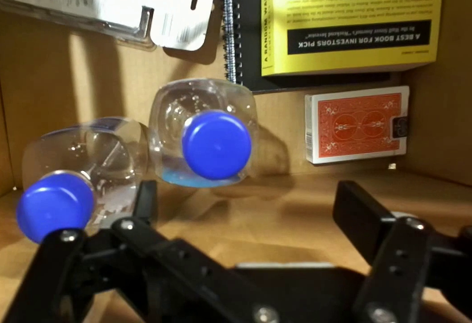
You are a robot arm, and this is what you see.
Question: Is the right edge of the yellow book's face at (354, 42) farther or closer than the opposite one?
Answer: farther

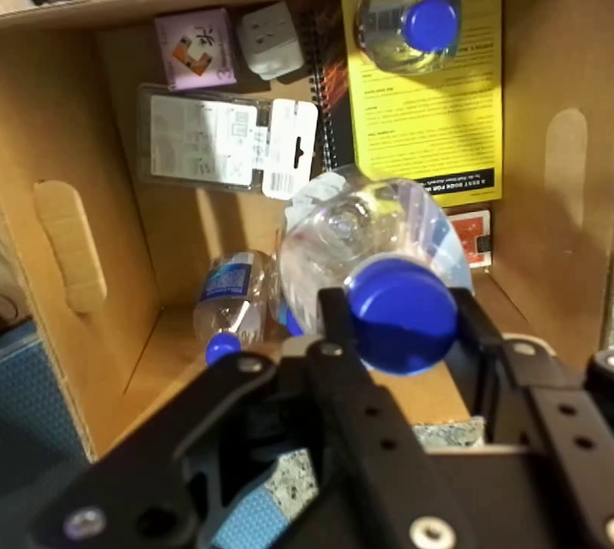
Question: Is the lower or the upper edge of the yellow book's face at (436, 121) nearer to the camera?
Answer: upper

